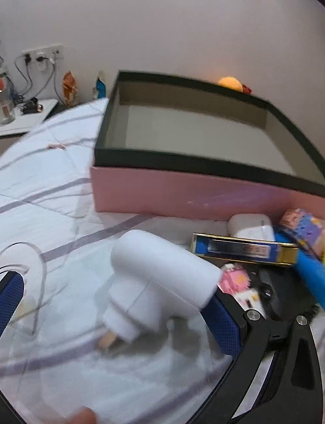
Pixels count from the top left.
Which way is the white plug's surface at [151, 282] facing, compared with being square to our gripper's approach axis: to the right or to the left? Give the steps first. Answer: Normal (right, down, forward): (-0.28, -0.27, -0.92)
Fingers: (-0.28, -0.25, 0.93)
Result: left
